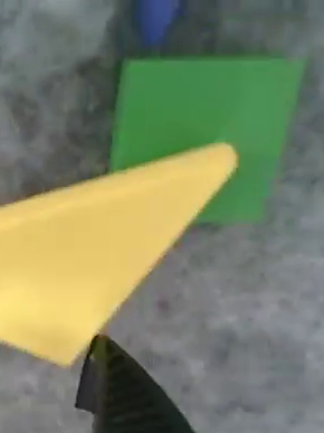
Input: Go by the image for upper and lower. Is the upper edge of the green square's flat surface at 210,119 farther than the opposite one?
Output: no
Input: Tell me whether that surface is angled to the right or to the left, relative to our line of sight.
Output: right
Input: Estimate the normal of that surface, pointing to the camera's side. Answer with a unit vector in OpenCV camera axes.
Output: (0.25, 0.40, -0.88)
